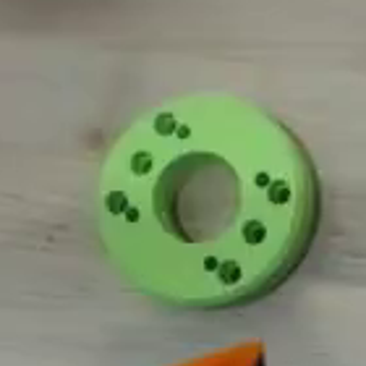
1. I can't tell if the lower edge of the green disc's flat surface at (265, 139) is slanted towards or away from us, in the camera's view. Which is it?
towards
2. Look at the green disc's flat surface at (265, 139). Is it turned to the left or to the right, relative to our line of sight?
left
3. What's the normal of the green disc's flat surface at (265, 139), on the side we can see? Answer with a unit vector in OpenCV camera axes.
[-0.40, -0.21, -0.89]
